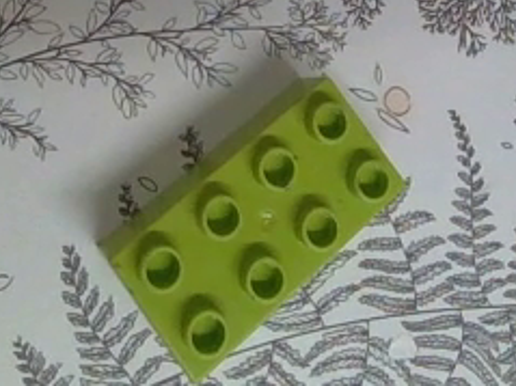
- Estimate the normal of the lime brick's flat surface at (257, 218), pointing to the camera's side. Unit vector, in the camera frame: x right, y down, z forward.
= x=0.27, y=0.04, z=-0.96
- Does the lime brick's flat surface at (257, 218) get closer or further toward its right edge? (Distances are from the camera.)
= Further
